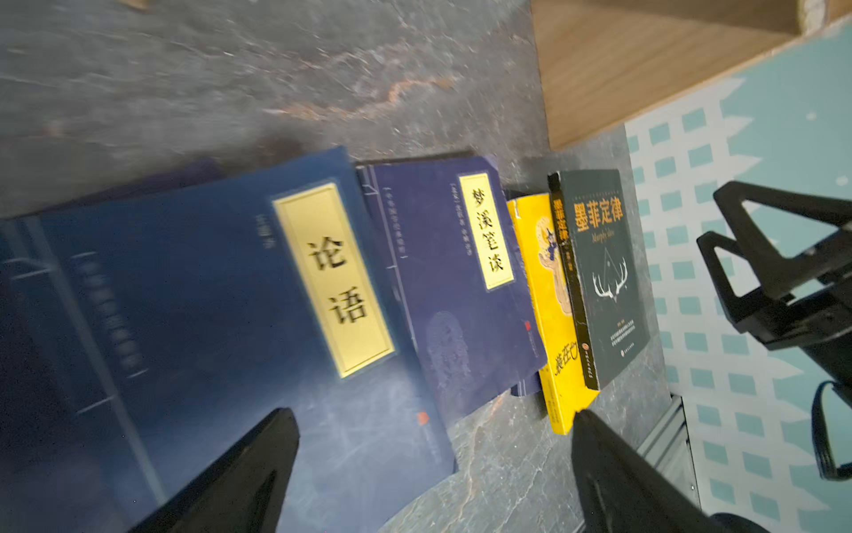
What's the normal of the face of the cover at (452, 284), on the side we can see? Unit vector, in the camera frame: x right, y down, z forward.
x=0.50, y=-0.11, z=-0.86
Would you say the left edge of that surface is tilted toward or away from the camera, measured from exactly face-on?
toward
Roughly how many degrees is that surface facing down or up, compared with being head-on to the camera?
up by 5°
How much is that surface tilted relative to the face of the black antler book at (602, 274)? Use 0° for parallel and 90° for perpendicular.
5°
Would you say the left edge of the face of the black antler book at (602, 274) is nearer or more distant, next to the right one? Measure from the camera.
nearer
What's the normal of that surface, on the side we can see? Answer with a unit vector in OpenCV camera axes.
x=0.57, y=-0.09, z=-0.81
